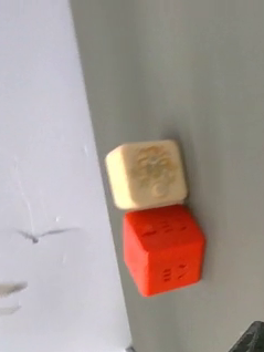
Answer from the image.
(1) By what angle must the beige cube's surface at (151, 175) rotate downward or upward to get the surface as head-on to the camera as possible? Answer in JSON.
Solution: {"turn": "down", "degrees": 6}
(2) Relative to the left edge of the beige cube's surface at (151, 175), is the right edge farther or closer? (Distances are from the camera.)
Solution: Farther.
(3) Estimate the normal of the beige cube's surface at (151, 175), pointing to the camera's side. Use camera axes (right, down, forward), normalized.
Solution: x=0.22, y=-0.10, z=-0.97
